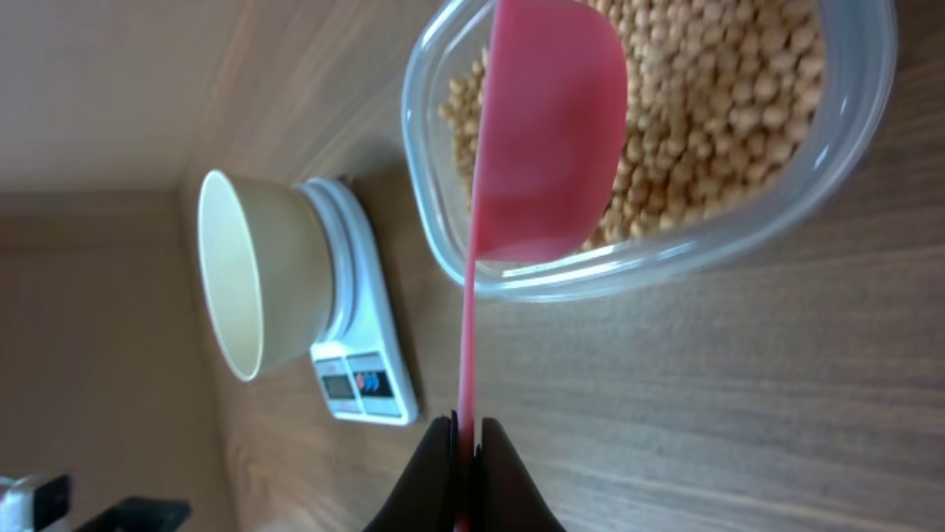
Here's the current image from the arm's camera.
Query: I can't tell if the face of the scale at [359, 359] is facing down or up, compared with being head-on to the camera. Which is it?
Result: down
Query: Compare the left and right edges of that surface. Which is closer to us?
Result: right
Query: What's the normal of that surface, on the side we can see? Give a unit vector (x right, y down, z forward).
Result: (-0.72, 0.23, -0.65)
